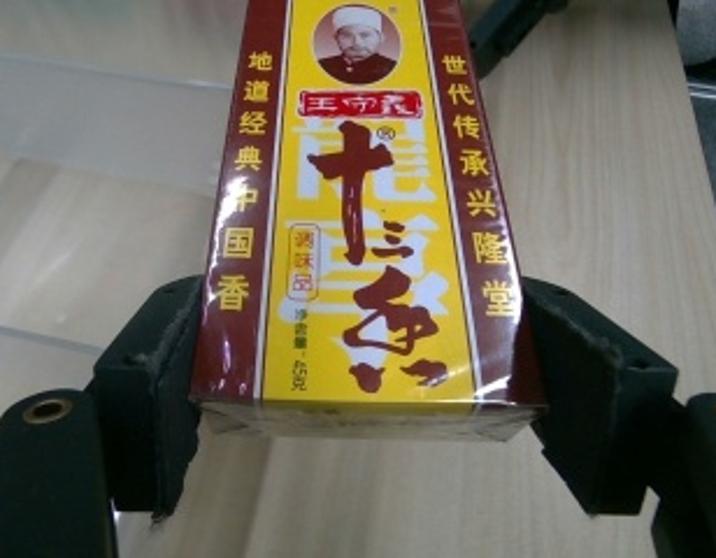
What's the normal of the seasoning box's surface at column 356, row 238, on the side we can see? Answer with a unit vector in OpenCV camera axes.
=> (0.08, -0.48, -0.87)
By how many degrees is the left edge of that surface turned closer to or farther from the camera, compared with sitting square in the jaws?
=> 0 deg.
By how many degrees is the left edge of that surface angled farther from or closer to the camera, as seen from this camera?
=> Closer by 5 deg.
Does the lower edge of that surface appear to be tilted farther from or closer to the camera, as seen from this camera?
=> Closer.
